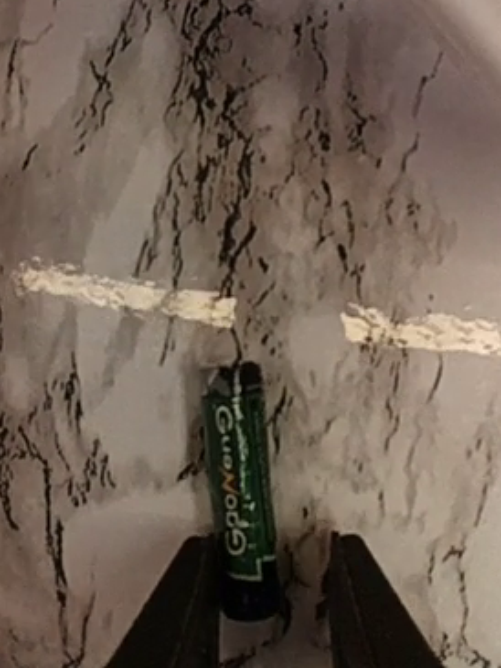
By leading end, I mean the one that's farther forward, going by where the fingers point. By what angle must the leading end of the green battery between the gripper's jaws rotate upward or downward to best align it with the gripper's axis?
turn it 56° down
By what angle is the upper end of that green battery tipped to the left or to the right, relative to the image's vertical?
6° left
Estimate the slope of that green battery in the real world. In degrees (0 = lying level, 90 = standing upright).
2°
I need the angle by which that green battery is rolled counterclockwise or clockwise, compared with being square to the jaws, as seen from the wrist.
5° CCW
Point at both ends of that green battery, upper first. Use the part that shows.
(229, 362) and (255, 624)
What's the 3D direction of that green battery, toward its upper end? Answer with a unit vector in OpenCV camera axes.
[-0.09, -1.00, 0.02]
